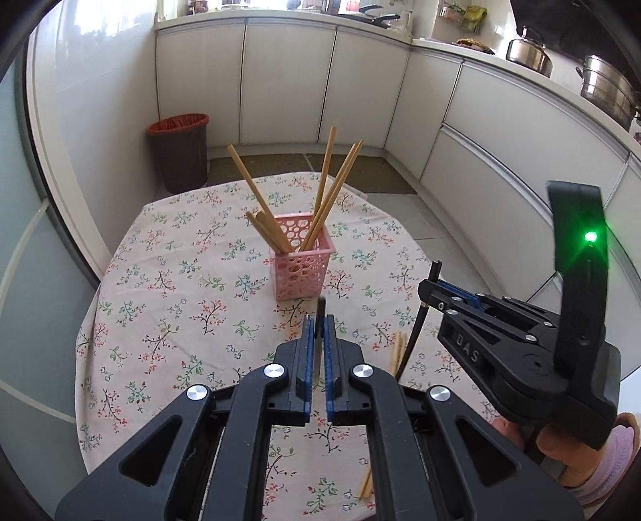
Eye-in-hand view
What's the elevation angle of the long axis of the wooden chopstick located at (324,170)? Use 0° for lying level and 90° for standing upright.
50°.
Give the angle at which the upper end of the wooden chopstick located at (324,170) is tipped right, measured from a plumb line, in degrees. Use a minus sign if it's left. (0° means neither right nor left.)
2
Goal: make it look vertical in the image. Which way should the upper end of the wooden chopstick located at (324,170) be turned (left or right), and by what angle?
Turn it left by 11°.
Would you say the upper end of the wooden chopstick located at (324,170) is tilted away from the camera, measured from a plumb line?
Yes.
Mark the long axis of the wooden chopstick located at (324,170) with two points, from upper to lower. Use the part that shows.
(334,125) and (316,215)
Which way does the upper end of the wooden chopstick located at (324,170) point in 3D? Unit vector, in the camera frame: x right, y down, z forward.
(0.19, -0.97, -0.13)
